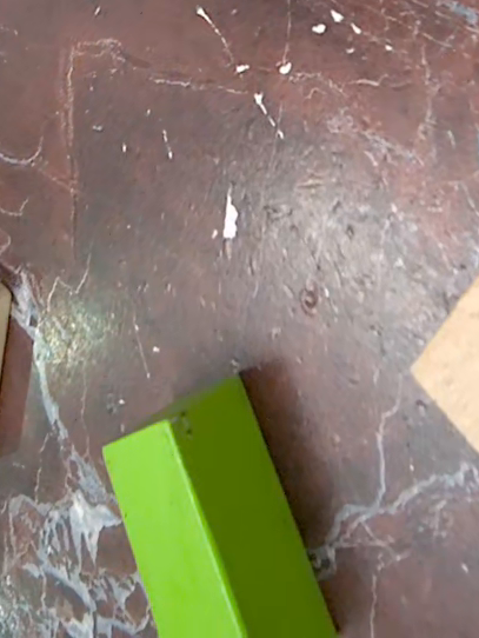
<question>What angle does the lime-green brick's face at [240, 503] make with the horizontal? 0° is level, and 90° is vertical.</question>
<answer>88 degrees</answer>
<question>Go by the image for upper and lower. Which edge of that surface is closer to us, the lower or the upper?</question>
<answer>the lower edge</answer>
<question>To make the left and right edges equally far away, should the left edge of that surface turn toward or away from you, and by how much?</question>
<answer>turn it away from me by 42 degrees</answer>
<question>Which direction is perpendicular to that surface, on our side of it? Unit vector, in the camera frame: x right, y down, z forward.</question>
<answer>[0.66, -0.29, -0.69]</answer>
